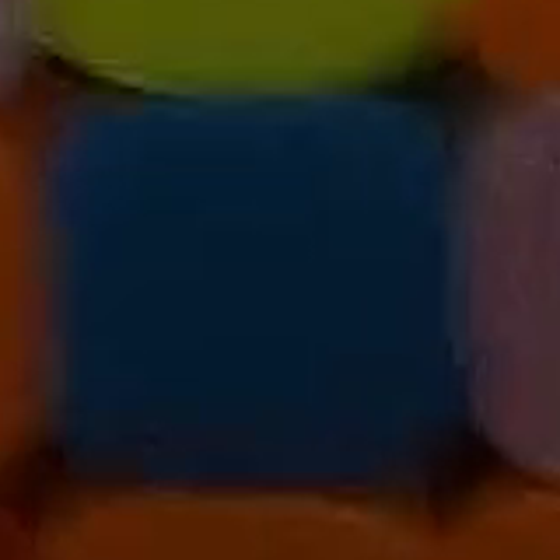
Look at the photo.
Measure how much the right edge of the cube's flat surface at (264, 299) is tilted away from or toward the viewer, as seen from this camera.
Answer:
toward by 6°
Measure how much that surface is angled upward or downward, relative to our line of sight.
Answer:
down by 16°
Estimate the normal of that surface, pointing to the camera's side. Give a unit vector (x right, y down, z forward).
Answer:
x=-0.10, y=0.27, z=-0.96
